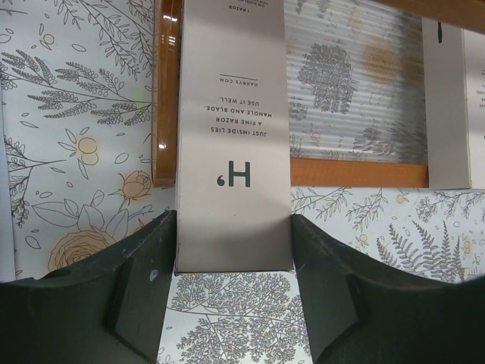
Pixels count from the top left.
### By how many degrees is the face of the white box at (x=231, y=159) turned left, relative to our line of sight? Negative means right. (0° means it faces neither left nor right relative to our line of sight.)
-15

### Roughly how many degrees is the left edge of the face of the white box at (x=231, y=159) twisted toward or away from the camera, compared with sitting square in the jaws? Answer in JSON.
{"direction": "toward", "degrees": 16}

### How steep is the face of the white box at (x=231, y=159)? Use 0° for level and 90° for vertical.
10 degrees.

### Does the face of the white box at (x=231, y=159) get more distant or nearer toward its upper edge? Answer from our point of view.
More distant.

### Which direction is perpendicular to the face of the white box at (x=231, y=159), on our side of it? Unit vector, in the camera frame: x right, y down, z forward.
[0.29, -0.18, -0.94]

